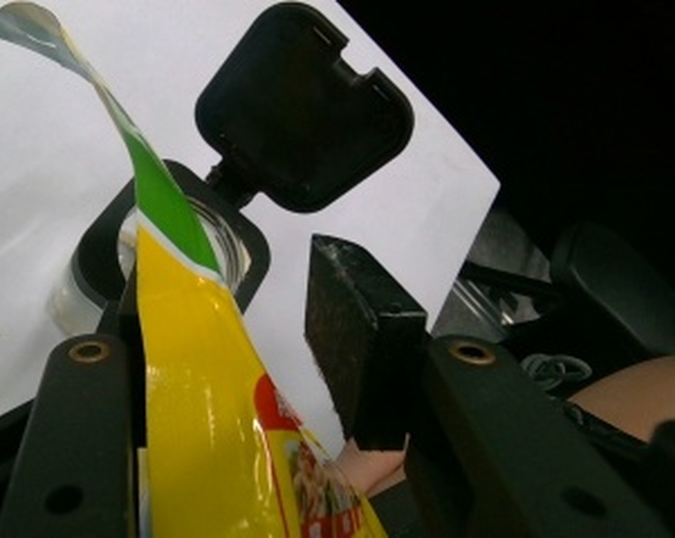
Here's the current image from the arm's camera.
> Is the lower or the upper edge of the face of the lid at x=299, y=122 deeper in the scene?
The lower edge.
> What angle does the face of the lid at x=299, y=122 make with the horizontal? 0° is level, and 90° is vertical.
79 degrees.
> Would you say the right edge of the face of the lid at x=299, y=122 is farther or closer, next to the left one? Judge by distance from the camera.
Closer.
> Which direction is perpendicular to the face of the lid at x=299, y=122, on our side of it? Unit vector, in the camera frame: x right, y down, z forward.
x=-0.22, y=0.66, z=-0.72
